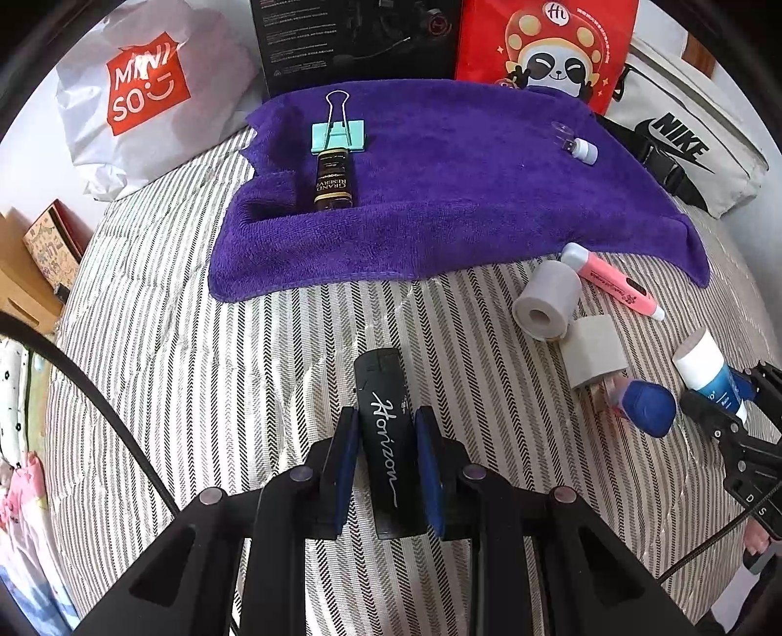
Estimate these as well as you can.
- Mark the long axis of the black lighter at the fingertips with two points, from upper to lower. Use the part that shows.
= (377, 349) and (401, 537)
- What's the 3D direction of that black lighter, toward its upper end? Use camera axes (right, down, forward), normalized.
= (-0.13, -0.86, 0.49)
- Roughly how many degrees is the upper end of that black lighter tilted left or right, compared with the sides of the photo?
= left by 7 degrees
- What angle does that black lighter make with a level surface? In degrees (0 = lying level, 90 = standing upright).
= 3 degrees
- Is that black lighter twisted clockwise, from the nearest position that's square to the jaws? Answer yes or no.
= no
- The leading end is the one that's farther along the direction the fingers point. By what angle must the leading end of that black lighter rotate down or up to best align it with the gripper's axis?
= turn it down by 49 degrees
